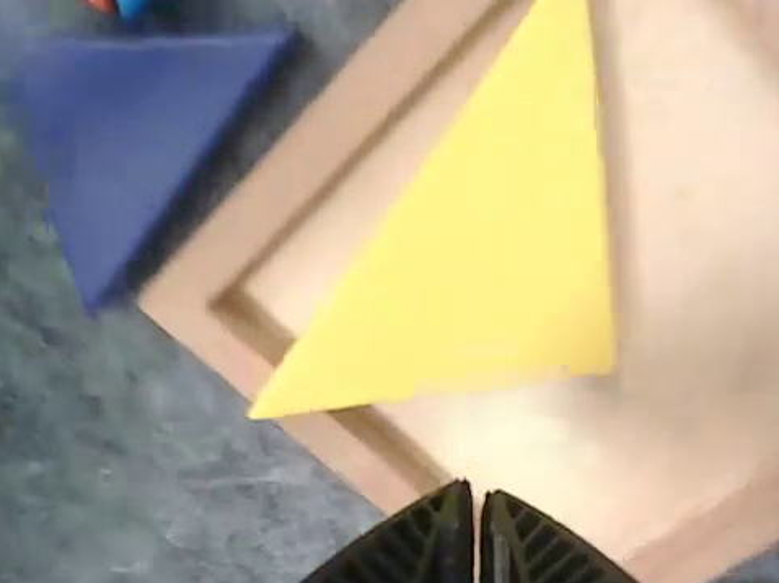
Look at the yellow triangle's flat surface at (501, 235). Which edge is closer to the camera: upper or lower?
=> upper
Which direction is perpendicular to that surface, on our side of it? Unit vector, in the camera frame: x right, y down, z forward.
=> (-0.05, 0.26, -0.96)
